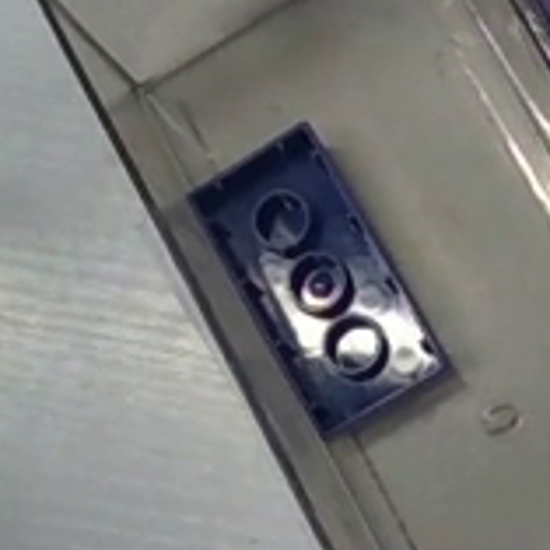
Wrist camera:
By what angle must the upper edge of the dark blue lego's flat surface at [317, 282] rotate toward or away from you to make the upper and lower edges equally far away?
Turn it toward me by 12°.

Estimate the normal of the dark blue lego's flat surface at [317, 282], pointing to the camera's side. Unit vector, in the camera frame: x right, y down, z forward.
(-0.17, -0.22, -0.96)

